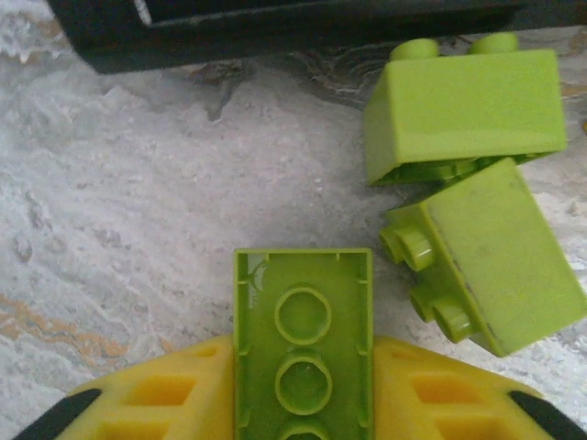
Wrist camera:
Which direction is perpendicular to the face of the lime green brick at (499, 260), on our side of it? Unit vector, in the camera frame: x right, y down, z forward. (-0.06, -0.04, -1.00)
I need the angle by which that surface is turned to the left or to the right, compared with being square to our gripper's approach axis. To the left by 2 degrees.
